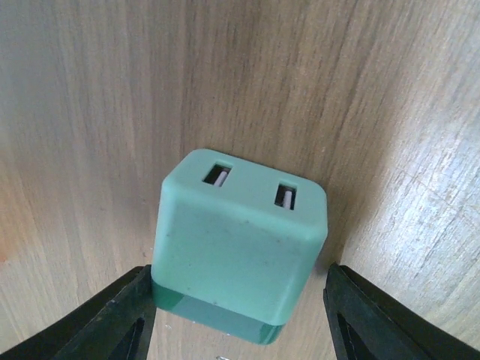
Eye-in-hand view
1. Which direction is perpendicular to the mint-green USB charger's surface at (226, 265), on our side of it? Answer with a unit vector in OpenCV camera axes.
x=-0.21, y=0.41, z=-0.89
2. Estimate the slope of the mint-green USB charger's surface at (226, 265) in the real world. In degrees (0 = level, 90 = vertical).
5 degrees
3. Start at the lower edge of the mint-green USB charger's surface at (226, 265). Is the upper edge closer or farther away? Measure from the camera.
closer
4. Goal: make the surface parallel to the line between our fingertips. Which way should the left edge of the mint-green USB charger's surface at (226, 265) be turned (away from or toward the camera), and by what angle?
turn it toward the camera by 12 degrees
